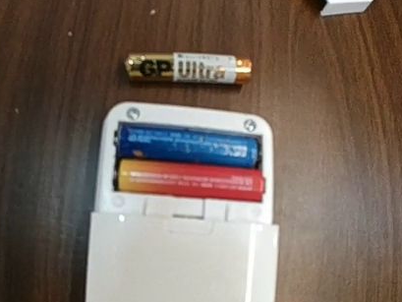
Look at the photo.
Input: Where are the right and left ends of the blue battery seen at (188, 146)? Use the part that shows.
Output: (260, 154) and (116, 141)
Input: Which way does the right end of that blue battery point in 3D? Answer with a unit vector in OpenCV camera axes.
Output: (0.98, 0.09, 0.17)
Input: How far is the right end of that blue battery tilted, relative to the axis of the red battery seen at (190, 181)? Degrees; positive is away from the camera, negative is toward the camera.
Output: 2
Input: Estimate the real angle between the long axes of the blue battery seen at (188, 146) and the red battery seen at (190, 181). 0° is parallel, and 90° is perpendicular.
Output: 2 deg
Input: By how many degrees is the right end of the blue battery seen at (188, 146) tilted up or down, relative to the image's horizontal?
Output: 5 deg down
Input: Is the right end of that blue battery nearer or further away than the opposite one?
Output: further away
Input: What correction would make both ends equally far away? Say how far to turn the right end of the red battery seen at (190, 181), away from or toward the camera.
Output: turn it 7 deg toward the camera
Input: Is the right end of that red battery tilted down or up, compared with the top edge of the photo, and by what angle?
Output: 5 deg down
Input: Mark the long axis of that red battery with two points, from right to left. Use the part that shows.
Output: (264, 188) and (116, 175)
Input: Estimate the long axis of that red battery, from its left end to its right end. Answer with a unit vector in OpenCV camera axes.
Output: (0.99, 0.09, 0.14)
